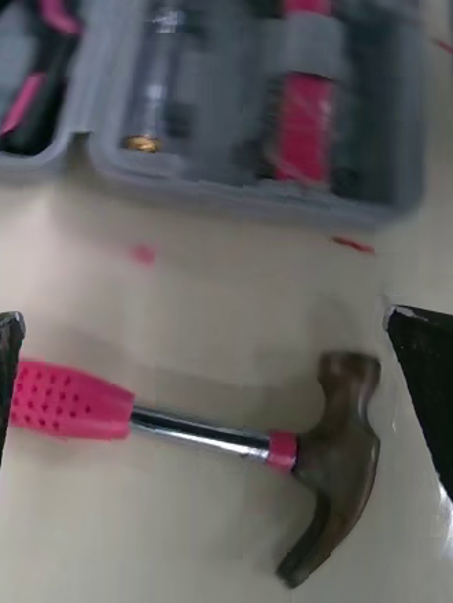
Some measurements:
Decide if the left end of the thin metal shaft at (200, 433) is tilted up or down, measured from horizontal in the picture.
Up
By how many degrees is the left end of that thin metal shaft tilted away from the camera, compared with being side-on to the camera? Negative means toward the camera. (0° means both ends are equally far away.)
-5
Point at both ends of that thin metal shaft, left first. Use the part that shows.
(132, 416) and (269, 450)
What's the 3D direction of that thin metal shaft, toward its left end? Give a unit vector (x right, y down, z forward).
x=-0.97, y=-0.23, z=-0.08
